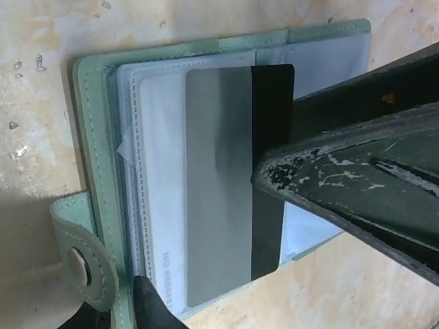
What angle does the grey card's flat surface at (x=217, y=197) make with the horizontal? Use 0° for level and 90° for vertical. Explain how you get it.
Normal (right, down, forward): [0.72, 0.12, -0.69]
Up: [0.73, 0.12, -0.67]
Result: 2 deg
